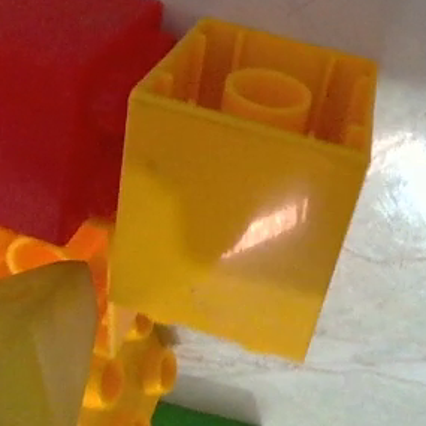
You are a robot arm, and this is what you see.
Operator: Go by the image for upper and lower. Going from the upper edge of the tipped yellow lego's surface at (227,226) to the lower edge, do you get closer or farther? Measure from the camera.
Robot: Farther
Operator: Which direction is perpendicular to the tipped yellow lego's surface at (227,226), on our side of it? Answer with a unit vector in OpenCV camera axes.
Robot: [-0.25, 0.61, -0.75]
